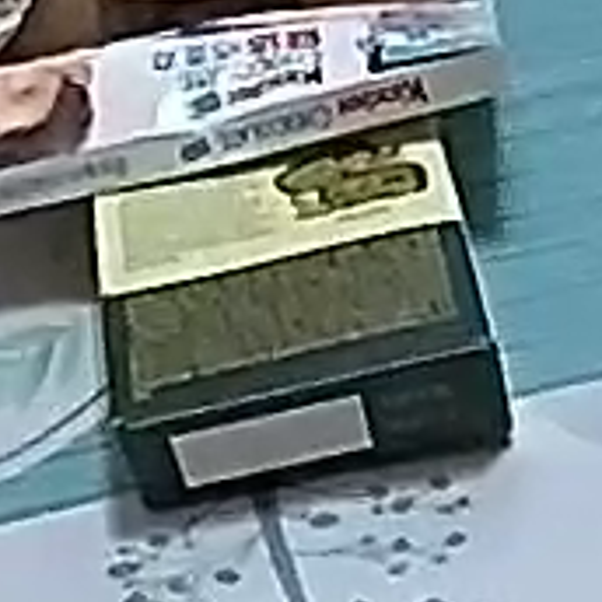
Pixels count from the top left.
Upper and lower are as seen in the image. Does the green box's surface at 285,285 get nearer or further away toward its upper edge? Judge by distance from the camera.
Further away.

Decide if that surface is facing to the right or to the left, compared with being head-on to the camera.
Left.

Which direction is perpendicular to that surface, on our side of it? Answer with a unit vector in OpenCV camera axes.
[-0.19, -0.74, -0.65]

